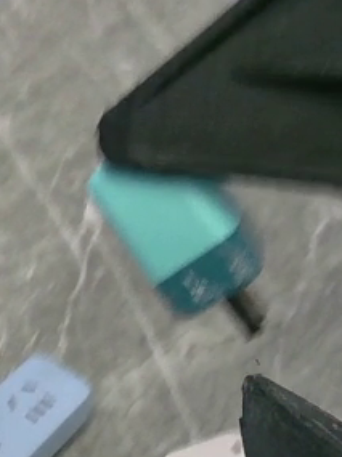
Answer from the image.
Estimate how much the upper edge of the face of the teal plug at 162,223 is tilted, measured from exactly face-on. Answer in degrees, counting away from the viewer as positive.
-5

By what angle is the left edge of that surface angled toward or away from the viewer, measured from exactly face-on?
13 deg away from the viewer

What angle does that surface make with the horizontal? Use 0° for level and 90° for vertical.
56 deg

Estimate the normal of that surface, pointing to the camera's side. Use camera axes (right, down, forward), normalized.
(-0.20, 0.09, -0.97)

